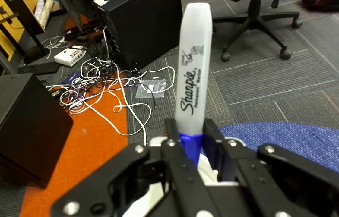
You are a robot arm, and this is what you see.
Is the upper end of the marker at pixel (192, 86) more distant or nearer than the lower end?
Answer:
nearer
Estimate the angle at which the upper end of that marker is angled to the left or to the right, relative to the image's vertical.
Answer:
2° to the right
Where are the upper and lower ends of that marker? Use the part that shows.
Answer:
(195, 2) and (189, 164)
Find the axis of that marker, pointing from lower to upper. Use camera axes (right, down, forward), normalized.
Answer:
(0.00, -0.95, -0.31)
